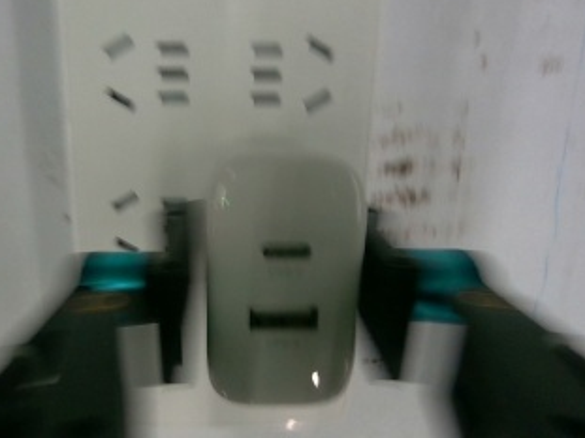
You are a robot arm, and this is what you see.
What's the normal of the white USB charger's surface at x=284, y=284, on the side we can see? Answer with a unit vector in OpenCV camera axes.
x=0.13, y=0.13, z=-0.98
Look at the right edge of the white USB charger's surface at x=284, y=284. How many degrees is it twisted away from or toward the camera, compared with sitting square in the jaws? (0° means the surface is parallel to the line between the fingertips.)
Toward by 2 degrees.
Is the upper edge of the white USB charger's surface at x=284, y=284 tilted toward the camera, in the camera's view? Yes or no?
Yes.
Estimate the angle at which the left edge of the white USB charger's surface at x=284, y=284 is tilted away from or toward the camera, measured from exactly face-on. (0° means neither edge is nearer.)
Toward by 7 degrees.
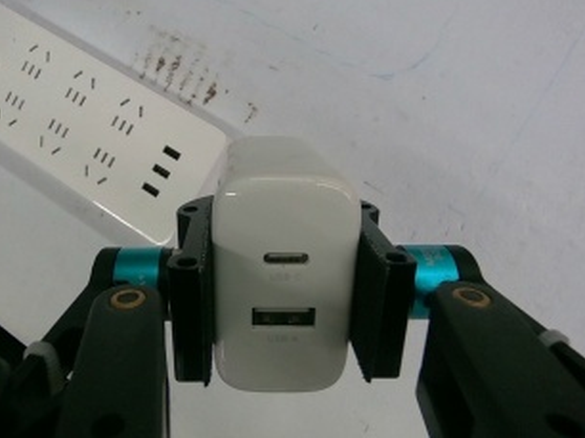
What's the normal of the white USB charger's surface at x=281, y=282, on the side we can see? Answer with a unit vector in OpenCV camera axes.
x=0.14, y=0.32, z=-0.94
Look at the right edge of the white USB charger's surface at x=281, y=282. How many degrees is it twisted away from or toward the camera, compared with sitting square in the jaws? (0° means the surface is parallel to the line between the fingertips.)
0 degrees.
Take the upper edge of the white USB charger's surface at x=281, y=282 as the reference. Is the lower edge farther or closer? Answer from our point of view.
Farther.
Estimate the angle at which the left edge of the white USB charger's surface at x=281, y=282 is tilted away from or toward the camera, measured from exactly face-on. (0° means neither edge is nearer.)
Toward by 7 degrees.
